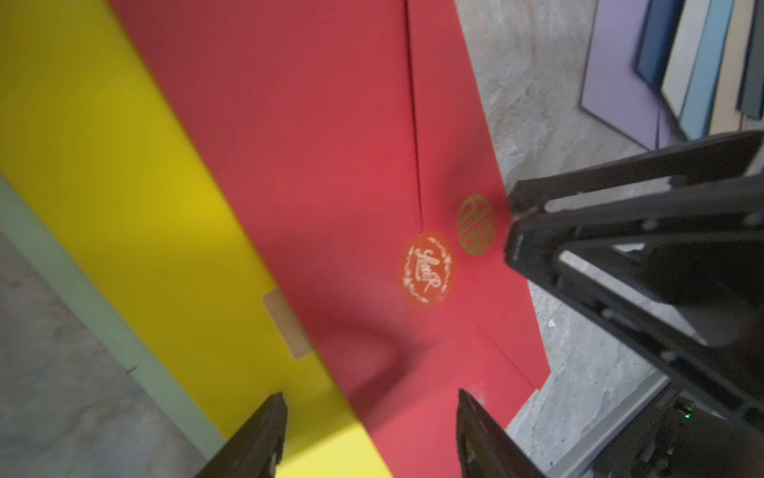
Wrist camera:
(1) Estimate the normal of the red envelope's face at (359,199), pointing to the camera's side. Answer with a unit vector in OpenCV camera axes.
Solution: (0.44, 0.12, -0.89)
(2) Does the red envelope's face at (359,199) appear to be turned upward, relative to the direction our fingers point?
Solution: Yes
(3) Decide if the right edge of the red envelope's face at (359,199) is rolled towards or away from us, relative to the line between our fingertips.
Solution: Away from us
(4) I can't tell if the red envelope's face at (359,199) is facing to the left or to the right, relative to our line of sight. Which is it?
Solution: To the right
